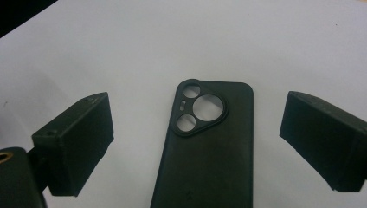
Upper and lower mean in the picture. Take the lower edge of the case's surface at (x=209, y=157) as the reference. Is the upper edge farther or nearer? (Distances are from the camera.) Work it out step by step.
Normal (right, down, forward): x=-0.16, y=-0.49, z=-0.86
Result: farther
